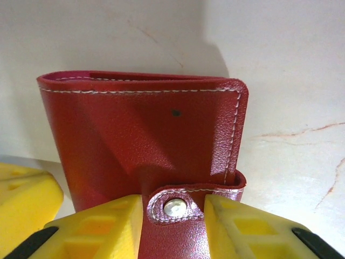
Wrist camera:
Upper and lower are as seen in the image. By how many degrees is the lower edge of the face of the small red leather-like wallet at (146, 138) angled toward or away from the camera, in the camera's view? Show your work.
Normal (right, down, forward): [0.02, 0.44, -0.90]
Result: away by 28 deg
